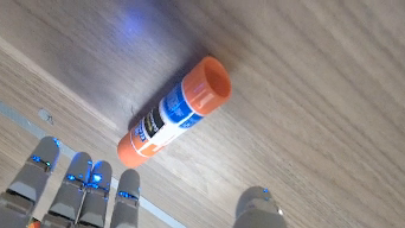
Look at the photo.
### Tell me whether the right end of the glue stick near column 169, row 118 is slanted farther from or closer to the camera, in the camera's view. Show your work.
Ends: right column 225, row 68; left column 121, row 161
Axis, left to right (right, down, forward): [0.71, -0.49, -0.51]
Result: closer to the camera

